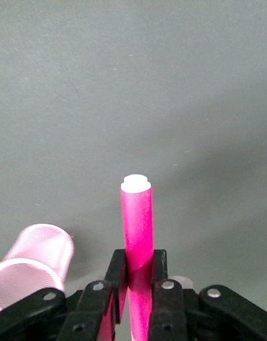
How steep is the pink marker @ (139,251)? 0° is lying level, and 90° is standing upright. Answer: 3 degrees.
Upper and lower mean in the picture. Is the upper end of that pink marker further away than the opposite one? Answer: No.
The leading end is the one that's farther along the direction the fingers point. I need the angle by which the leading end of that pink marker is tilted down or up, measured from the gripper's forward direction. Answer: 75 degrees down.
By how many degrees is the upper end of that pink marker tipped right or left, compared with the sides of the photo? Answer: 1 degree left.
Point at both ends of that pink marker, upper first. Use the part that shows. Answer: (137,174) and (141,340)
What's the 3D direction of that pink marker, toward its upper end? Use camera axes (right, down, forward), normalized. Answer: [-0.03, -0.94, -0.33]
